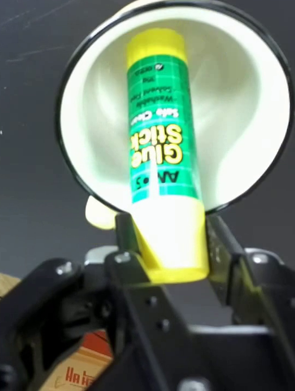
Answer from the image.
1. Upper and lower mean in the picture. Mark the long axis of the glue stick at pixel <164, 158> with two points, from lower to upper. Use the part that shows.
<173, 282> and <154, 28>
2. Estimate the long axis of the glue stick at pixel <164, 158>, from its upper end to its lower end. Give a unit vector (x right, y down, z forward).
[0.06, 0.96, -0.28]
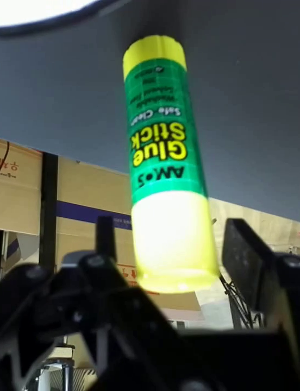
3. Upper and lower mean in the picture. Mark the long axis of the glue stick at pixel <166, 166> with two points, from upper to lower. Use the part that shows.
<150, 35> and <181, 292>
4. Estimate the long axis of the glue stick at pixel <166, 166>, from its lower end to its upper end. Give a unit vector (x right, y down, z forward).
[-0.09, -0.92, 0.38]
